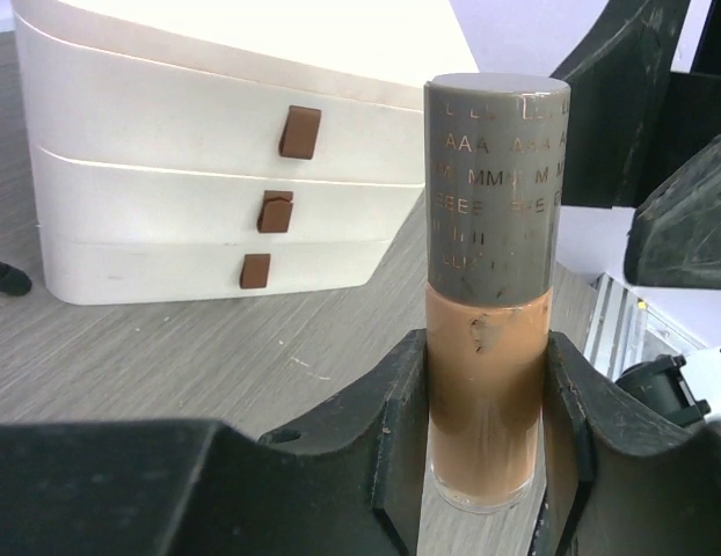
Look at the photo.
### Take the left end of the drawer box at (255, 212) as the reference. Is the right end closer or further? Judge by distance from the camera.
further

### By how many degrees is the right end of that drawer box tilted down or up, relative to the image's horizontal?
down by 2°

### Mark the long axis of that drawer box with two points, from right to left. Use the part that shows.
(421, 217) and (34, 204)

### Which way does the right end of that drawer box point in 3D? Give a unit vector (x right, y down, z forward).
(0.89, -0.05, 0.45)

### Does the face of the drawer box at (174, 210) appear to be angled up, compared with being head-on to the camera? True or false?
false

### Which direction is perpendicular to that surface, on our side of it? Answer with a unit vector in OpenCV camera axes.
(0.28, 0.81, -0.52)

